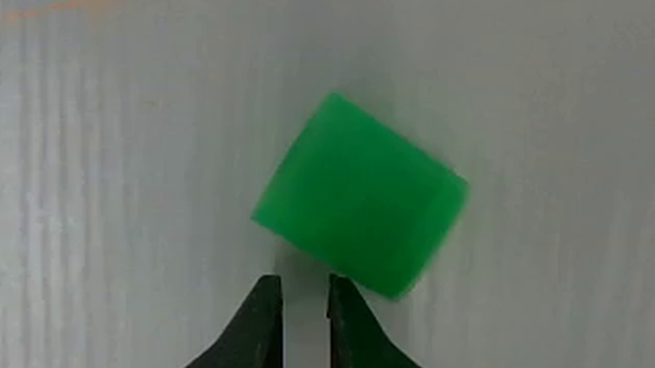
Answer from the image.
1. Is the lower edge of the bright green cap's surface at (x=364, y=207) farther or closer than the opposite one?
Farther.
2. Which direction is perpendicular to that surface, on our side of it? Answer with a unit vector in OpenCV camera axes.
(0.01, 0.15, -0.99)
